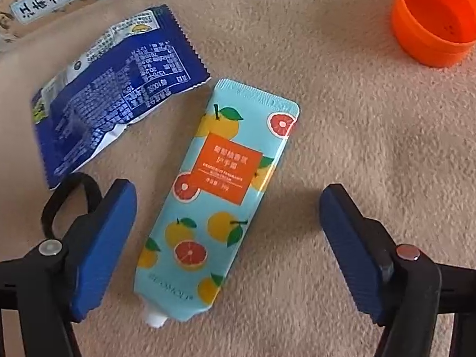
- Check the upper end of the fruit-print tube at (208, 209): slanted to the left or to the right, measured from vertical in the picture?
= right
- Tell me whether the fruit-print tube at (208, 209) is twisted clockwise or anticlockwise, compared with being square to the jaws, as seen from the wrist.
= clockwise
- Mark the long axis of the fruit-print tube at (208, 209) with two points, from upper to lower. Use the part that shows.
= (258, 87) and (156, 328)
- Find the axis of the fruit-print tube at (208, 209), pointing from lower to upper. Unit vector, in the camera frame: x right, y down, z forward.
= x=0.37, y=-0.92, z=0.09
